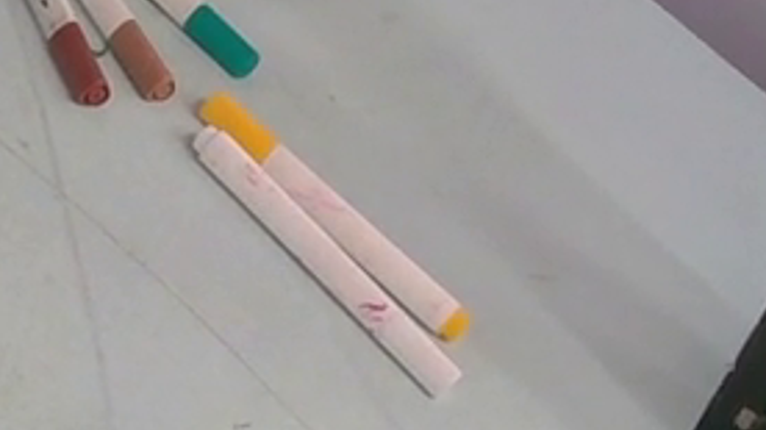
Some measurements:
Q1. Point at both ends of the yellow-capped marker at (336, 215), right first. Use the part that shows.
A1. (463, 335) and (208, 95)

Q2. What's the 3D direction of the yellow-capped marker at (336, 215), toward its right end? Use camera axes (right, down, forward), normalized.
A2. (0.72, 0.68, -0.10)

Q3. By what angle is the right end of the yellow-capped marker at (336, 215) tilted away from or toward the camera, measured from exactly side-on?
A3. Toward by 7 deg.

